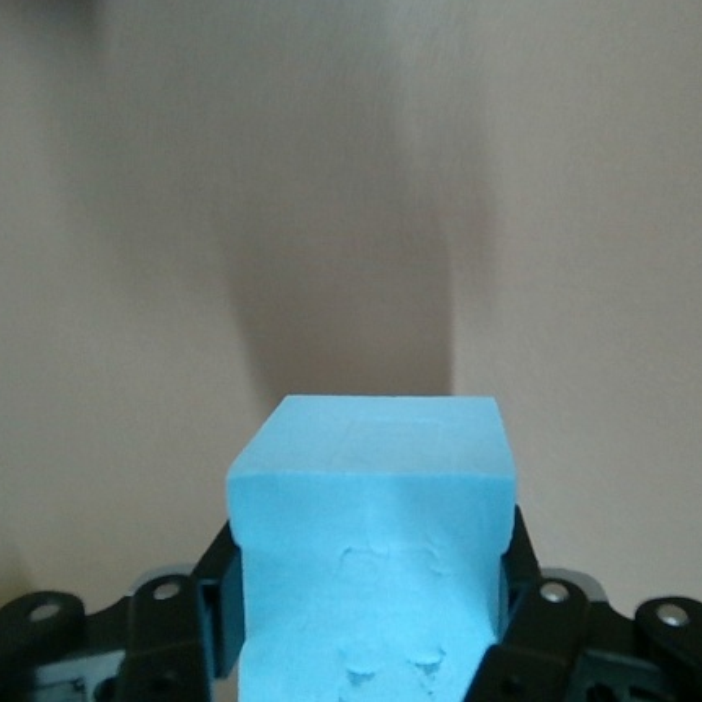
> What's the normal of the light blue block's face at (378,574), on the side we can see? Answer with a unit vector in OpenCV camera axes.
x=-0.11, y=0.17, z=-0.98
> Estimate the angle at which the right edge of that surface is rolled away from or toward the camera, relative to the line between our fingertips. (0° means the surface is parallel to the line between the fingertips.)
1 degree toward
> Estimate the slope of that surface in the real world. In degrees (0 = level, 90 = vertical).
5 degrees
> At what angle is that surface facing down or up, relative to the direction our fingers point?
2 degrees down
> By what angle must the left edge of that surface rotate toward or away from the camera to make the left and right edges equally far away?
turn it 4 degrees toward the camera
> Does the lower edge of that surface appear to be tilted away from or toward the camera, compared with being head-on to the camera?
away
